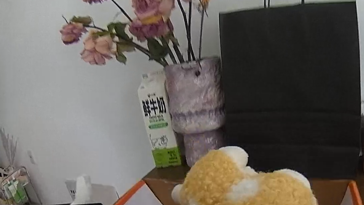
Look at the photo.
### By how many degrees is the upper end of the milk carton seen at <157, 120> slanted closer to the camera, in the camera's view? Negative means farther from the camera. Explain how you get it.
Ends: upper <148, 73>; lower <168, 168>
Axis, lower to upper (right, down, forward): [-0.19, -0.97, -0.12]
Result: 10

